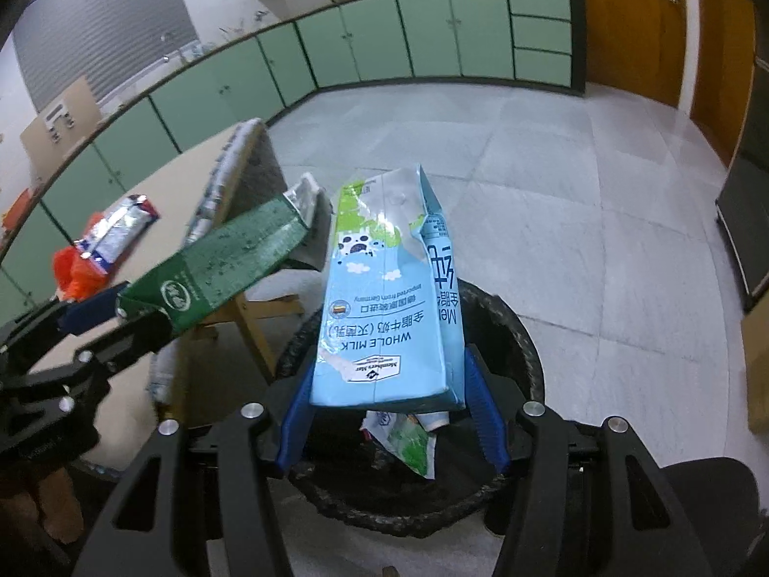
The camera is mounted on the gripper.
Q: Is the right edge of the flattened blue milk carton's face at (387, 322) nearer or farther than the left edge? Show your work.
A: Normal (right, down, forward): x=-0.27, y=-0.57, z=-0.77
Result: Nearer.
